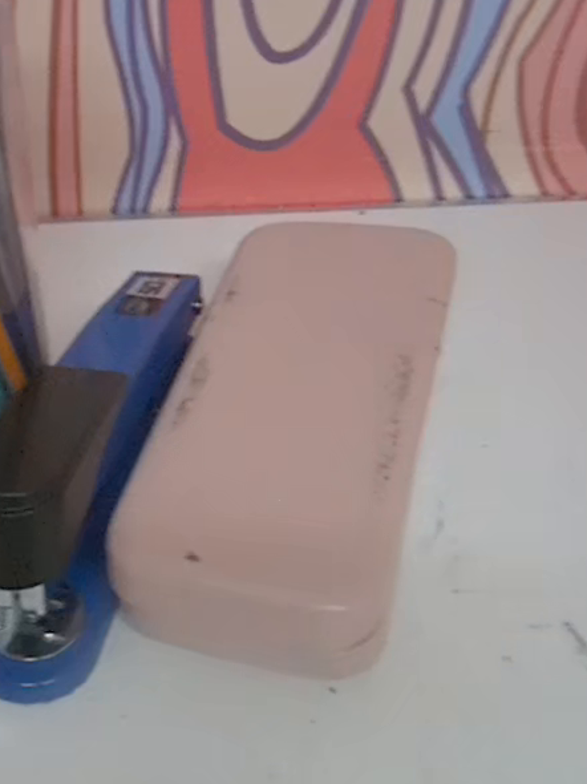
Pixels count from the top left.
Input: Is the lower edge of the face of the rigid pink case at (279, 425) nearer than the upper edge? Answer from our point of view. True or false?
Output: True.
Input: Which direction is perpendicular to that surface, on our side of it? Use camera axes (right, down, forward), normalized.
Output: [0.12, -0.78, -0.61]
